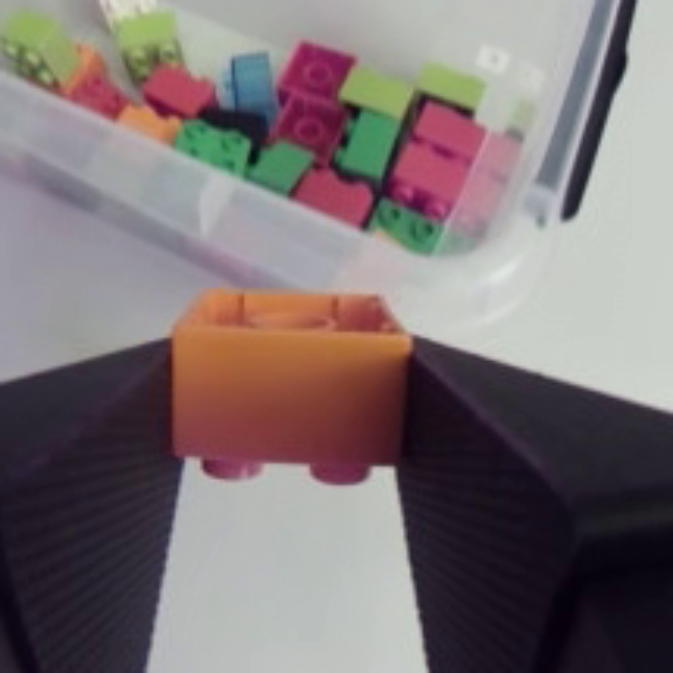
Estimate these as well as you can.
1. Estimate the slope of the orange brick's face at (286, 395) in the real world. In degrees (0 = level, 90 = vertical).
29 deg
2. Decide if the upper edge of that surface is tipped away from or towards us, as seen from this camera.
towards
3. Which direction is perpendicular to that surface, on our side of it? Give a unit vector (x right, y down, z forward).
x=0.03, y=0.25, z=-0.97
